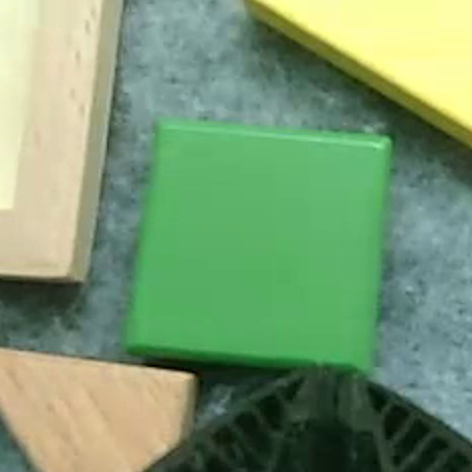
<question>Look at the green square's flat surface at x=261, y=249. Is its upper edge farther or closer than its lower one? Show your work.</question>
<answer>Normal (right, down, forward): [-0.18, -0.18, -0.97]
Result: farther</answer>
